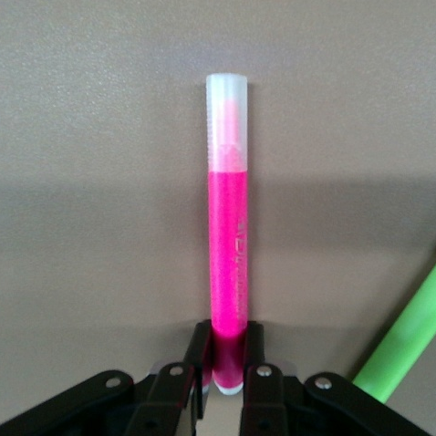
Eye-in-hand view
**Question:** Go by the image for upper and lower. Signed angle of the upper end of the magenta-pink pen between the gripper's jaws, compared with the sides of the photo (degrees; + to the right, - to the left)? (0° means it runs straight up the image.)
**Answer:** -1

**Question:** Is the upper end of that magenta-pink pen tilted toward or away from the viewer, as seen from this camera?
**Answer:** Toward the viewer.

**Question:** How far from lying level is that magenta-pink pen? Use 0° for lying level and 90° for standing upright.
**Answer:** 0 deg.

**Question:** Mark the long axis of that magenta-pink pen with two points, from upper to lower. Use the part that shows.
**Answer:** column 226, row 74 and column 229, row 394

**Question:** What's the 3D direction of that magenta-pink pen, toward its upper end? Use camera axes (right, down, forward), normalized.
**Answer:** [-0.01, -0.98, -0.19]

